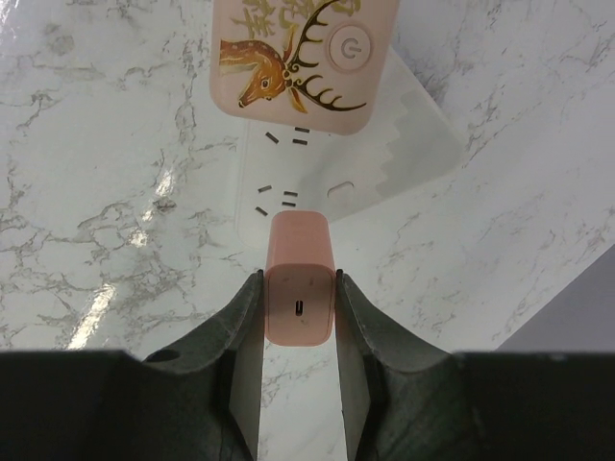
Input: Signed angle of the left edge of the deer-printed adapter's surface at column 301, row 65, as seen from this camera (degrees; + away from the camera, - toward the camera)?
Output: -1
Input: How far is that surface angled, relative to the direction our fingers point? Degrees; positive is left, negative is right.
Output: -1
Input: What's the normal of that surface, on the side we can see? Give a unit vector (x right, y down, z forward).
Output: (0.03, 0.49, -0.87)
